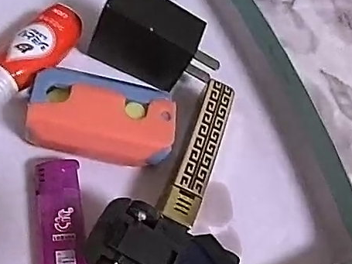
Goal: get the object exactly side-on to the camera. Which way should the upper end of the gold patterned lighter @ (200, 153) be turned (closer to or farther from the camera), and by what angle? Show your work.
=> Ends: upper (223, 81); lower (174, 223)
Axis, lower to upper (right, down, forward): x=0.30, y=-0.79, z=0.54
Result: Turn it 32 degrees closer to the camera.
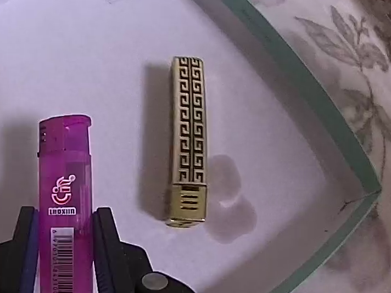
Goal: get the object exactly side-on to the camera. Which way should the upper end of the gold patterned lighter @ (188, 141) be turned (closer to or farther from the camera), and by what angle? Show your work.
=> Ends: upper (184, 56); lower (187, 227)
Axis, lower to upper (right, down, forward): x=-0.02, y=-0.95, z=0.31
Result: Turn it 20 degrees closer to the camera.
